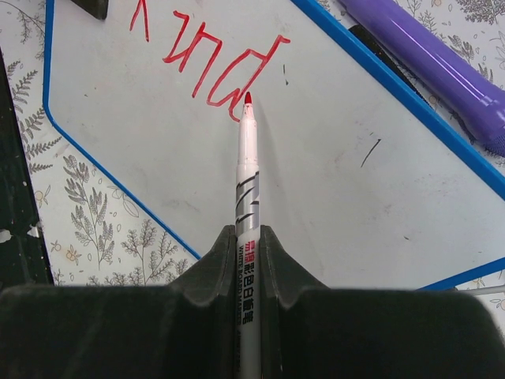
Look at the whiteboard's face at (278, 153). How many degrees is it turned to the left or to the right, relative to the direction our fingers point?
27 degrees left
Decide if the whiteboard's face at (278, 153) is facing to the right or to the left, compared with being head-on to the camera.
Left
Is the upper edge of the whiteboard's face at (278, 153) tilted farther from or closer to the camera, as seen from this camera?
Closer
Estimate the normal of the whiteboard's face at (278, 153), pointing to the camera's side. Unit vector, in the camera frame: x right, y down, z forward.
x=-0.44, y=0.51, z=-0.74
